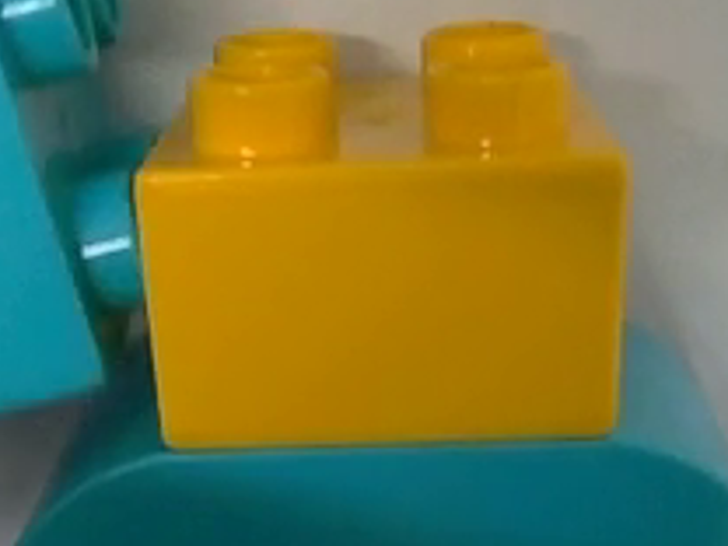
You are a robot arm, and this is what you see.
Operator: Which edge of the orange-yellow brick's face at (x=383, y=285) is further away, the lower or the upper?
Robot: lower
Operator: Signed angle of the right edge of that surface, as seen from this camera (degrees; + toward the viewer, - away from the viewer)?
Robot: -1
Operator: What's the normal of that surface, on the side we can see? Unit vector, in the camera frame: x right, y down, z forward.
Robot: [0.00, 0.20, -0.98]
